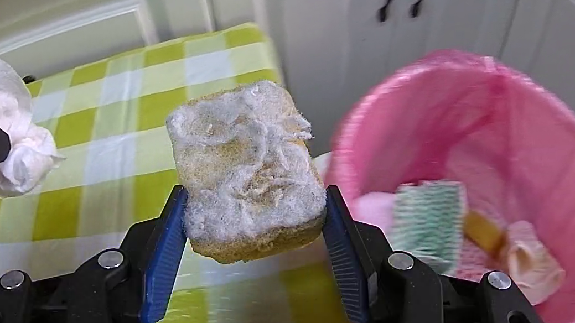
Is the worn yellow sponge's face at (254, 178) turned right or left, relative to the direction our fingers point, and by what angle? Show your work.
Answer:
Normal (right, down, forward): [0.01, -0.38, -0.93]
Fingers: [-0.09, -0.39, 0.92]
Result: left by 7 degrees
